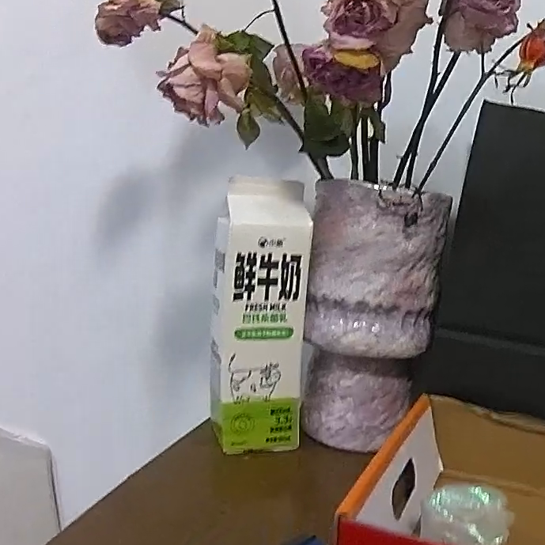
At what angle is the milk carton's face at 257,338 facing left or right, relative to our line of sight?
13° right
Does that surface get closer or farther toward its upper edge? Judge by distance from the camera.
Closer
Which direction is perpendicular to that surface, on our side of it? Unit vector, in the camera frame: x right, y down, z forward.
x=0.23, y=0.13, z=-0.96
